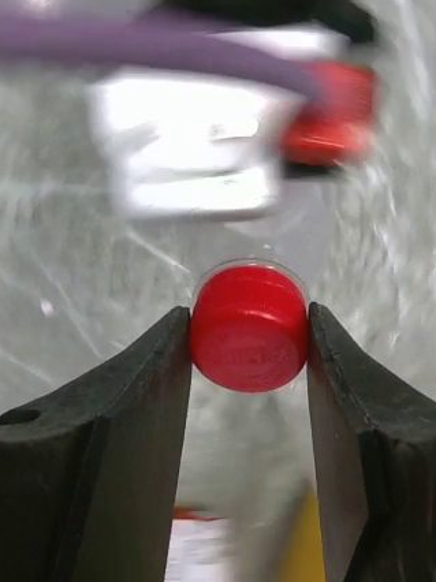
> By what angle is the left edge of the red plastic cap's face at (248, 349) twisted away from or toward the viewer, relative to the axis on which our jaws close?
Toward by 3°.
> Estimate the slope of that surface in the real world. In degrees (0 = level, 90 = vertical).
22°.
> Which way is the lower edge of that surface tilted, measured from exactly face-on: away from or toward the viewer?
Away.
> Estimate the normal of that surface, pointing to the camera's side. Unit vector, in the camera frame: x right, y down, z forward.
x=-0.03, y=0.61, z=-0.79
